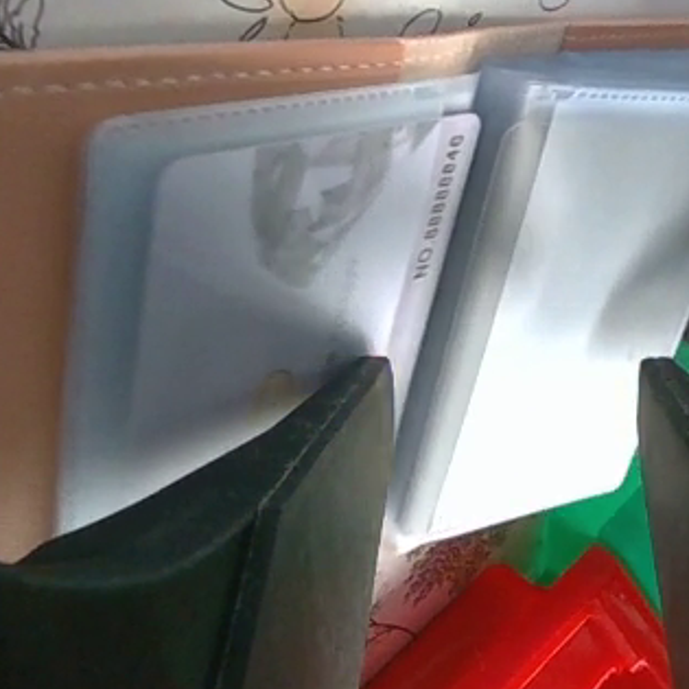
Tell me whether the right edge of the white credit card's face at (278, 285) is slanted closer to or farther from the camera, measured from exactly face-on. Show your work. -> Normal (right, down, forward): (0.60, 0.54, -0.59)
Result: Farther
